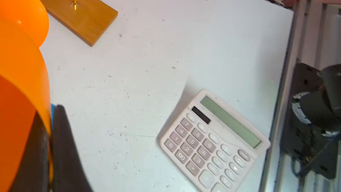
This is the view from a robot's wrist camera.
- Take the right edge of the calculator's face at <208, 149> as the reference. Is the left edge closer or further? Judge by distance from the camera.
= Closer.
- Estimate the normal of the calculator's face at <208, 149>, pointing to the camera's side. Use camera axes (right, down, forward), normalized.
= [0.24, -0.19, -0.95]
